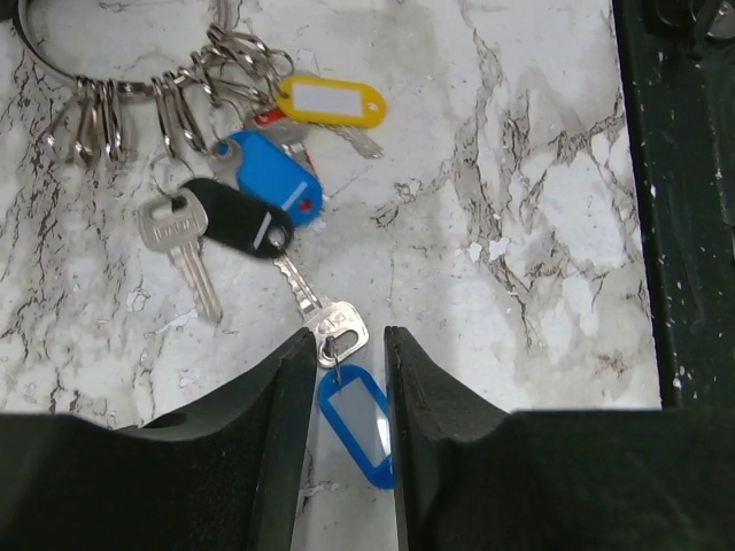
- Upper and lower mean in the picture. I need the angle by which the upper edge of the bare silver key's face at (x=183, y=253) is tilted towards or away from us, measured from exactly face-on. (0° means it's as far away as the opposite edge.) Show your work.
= Normal (right, down, forward): [0.13, -0.25, -0.96]
Result: 18° away
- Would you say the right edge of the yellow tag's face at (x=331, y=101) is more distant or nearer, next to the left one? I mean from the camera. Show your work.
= Normal (right, down, forward): [0.24, -0.21, -0.95]
Result: More distant
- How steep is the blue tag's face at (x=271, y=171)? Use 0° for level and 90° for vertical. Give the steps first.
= Normal (right, down, forward): [-0.13, -0.18, -0.98]
Up: [0.17, -0.28, -0.95]
Result: 18°
